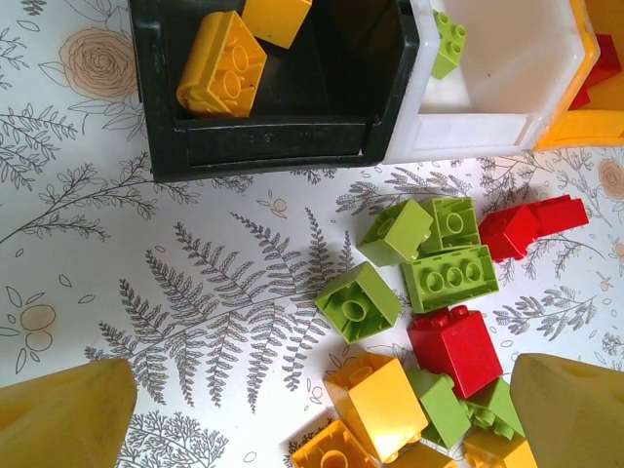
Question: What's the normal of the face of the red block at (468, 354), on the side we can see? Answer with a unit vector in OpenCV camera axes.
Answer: x=0.34, y=-0.18, z=-0.92

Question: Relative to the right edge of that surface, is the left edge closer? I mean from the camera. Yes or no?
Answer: yes

